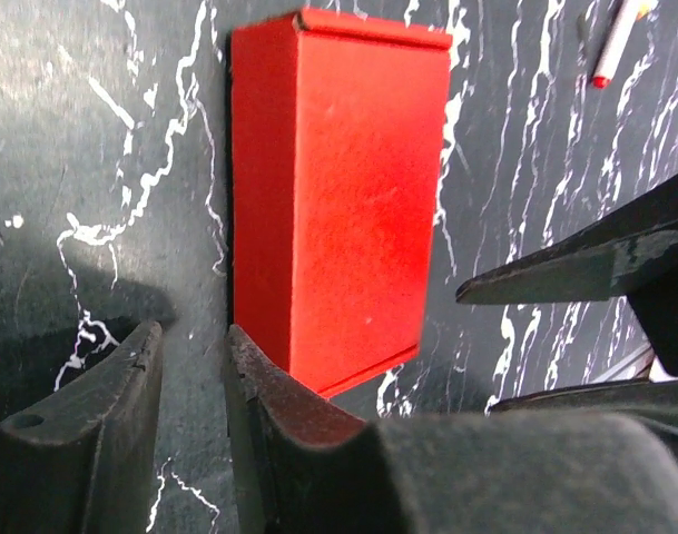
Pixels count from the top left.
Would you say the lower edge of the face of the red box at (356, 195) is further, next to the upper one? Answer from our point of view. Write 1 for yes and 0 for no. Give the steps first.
Normal (right, down, forward): x=0.77, y=0.21, z=-0.60
Result: 1
